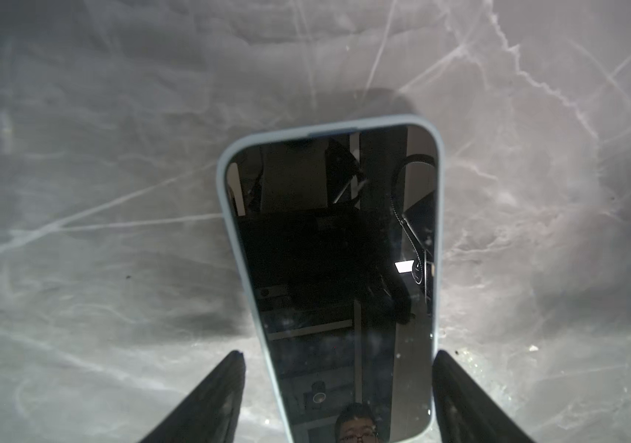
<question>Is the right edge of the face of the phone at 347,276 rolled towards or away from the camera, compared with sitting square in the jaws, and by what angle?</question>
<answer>8 degrees away from the camera</answer>
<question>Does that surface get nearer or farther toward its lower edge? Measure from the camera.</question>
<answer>farther</answer>
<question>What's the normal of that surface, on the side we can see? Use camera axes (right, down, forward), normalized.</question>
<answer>x=0.06, y=0.28, z=-0.96</answer>
